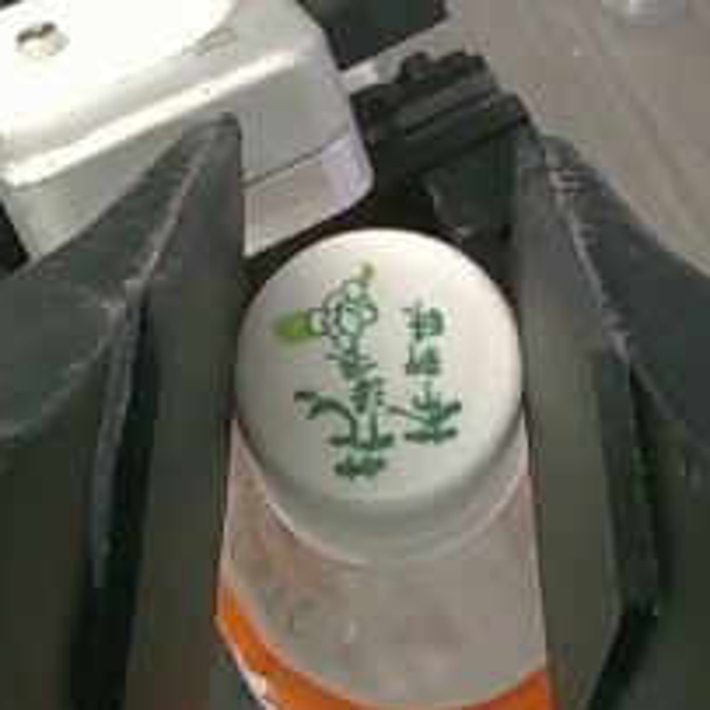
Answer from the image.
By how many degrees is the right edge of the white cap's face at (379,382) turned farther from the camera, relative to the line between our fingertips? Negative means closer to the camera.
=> -4
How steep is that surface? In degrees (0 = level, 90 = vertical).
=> 4 deg
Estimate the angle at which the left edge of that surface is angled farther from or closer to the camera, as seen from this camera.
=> Farther from the camera by 5 deg
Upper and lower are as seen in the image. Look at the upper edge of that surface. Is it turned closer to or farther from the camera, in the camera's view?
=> Farther from the camera
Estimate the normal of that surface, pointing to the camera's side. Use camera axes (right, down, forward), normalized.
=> x=-0.11, y=-0.21, z=-0.97
